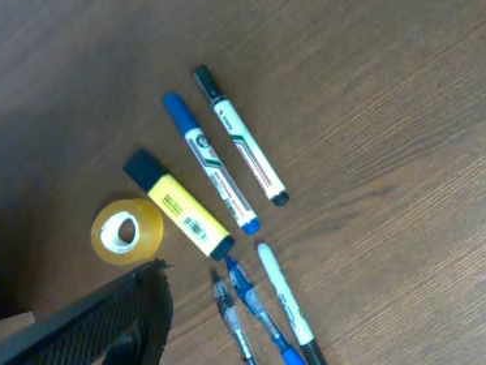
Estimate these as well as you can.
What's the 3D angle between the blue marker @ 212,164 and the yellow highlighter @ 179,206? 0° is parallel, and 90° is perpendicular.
13 deg
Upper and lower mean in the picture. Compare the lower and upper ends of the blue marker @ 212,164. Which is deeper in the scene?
Upper
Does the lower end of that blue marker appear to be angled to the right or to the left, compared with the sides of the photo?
Right
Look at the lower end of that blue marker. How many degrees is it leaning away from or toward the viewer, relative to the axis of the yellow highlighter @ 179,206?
3 deg away
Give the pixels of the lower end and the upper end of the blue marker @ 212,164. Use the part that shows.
255,232 and 167,94
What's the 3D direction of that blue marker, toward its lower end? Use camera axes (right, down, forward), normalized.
[0.52, 0.82, -0.23]
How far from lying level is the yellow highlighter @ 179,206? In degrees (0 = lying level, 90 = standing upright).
2 deg
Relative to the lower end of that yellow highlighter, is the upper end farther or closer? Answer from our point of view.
Farther
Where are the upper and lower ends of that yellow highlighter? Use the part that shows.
130,156 and 227,253
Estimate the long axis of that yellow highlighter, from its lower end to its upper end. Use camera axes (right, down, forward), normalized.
[-0.68, -0.68, 0.28]
